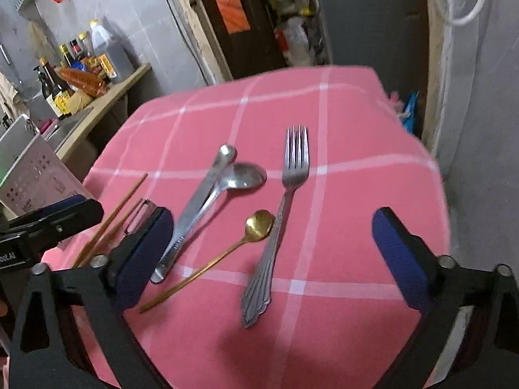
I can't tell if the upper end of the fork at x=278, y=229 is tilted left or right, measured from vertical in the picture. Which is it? right
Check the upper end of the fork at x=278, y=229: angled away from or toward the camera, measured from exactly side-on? away
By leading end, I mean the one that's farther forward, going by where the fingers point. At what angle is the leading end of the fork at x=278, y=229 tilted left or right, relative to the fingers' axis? right by 17°
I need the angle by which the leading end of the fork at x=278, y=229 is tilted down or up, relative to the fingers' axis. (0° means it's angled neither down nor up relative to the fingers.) up by 27°
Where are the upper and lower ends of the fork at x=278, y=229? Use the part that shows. x=307, y=126 and x=246, y=328
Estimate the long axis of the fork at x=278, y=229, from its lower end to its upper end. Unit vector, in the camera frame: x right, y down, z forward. (0.30, -0.78, 0.55)
